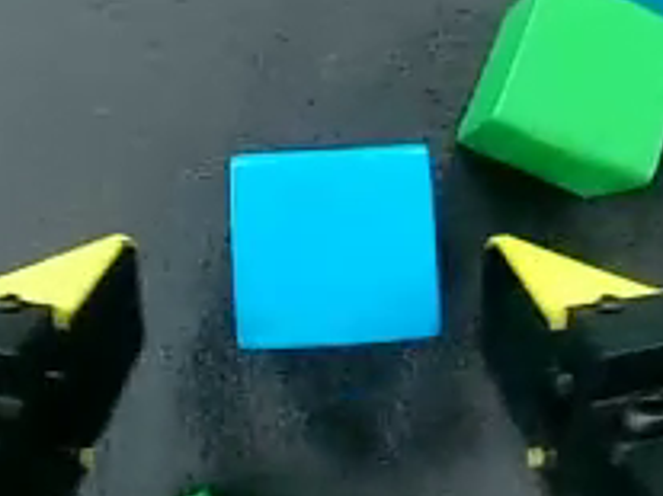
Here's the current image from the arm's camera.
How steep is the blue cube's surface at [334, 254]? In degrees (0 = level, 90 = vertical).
4°.
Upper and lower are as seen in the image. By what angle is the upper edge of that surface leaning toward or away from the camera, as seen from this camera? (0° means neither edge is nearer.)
3° toward the camera.
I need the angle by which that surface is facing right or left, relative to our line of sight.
1° left.
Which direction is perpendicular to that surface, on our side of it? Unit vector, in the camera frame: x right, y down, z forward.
[-0.03, 0.04, -1.00]
